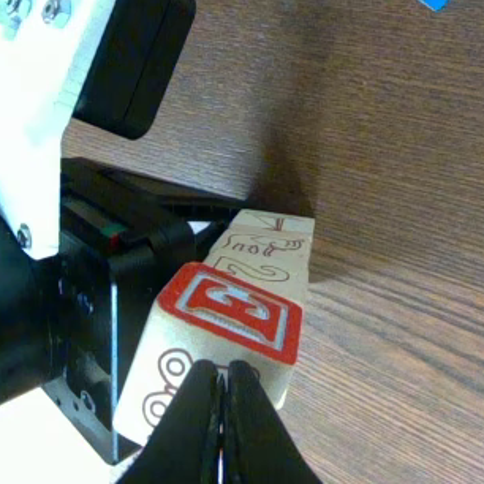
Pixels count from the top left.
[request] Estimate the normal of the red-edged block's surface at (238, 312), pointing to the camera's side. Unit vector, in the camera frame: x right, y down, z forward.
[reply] x=0.32, y=-0.84, z=-0.43
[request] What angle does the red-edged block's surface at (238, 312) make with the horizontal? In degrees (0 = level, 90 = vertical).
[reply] 89°
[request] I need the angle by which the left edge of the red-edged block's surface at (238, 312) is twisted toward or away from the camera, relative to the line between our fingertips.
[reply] 17° toward
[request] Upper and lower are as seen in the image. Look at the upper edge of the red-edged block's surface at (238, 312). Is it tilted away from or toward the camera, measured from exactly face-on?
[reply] away
